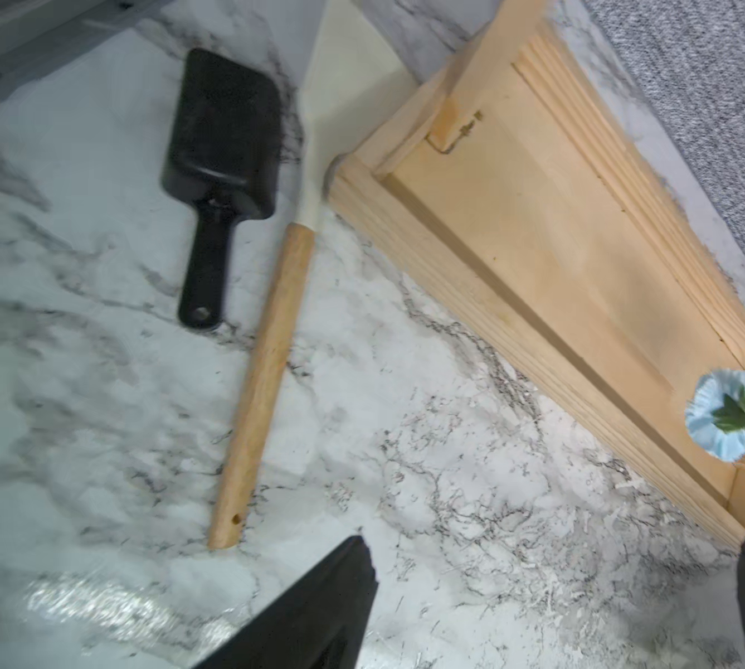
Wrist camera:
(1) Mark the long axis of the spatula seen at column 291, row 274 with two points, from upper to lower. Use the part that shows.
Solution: column 363, row 7 and column 219, row 548
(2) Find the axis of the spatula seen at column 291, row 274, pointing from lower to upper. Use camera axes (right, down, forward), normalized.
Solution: (0.21, -0.97, 0.12)
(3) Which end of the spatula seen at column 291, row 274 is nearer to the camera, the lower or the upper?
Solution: Lower.
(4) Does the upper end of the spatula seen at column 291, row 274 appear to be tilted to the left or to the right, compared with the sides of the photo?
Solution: Right.
